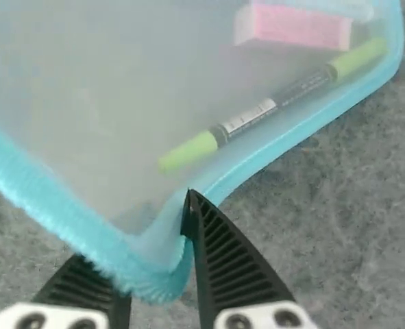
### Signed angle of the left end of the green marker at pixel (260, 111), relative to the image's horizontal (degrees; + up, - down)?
-30

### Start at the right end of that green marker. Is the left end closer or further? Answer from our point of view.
closer

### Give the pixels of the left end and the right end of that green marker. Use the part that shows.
(159, 169) and (386, 40)

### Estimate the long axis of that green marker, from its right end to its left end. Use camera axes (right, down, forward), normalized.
[-0.86, 0.49, -0.13]

